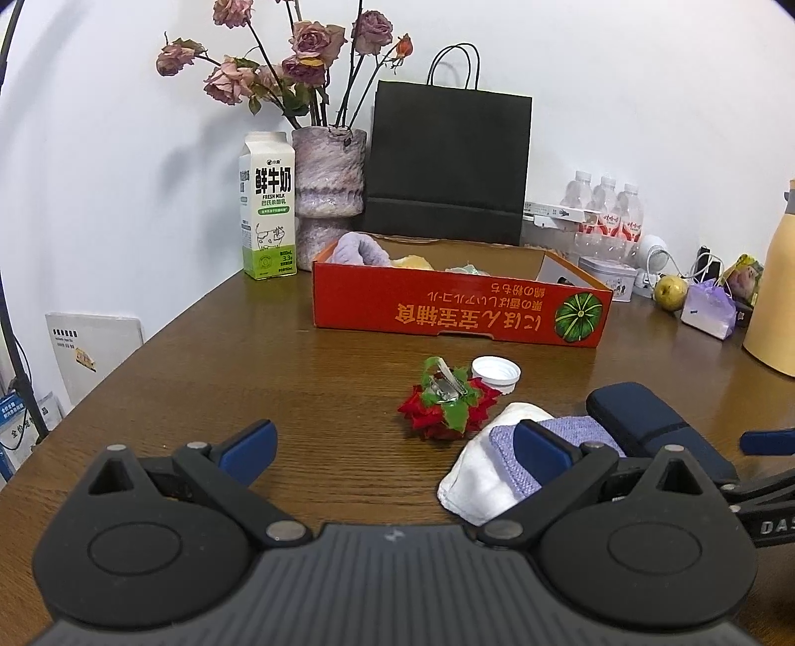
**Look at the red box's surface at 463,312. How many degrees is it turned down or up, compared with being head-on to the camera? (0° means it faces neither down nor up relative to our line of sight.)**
23 degrees down

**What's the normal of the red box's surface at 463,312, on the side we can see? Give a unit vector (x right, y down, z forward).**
(-0.03, 0.41, -0.91)

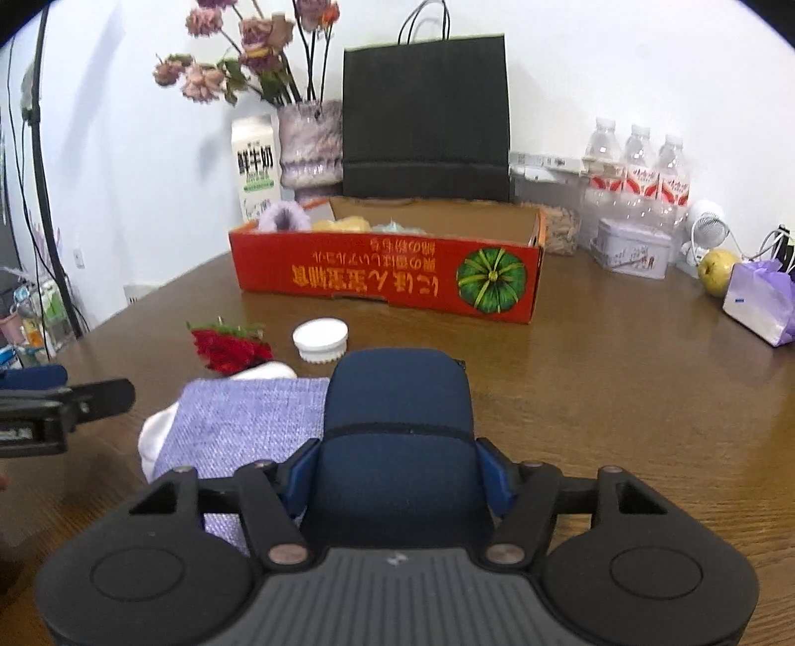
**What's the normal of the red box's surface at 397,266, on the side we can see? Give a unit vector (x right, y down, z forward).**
(-0.35, 0.47, -0.81)

